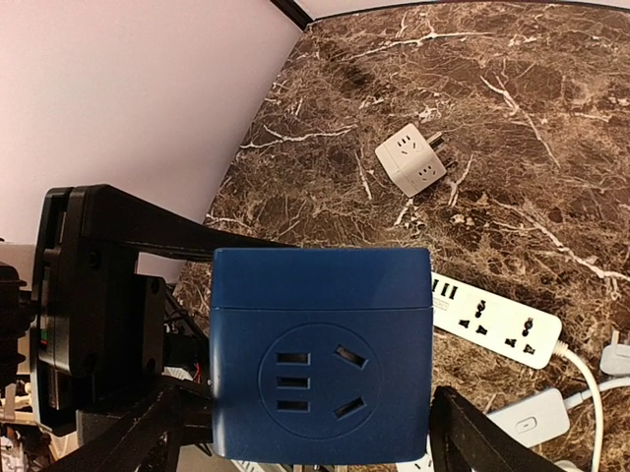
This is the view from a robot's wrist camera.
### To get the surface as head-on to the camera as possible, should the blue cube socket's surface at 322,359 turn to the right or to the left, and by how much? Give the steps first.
Normal (right, down, forward): x=-0.06, y=-0.15, z=-0.99
Result: turn it 2° to the right

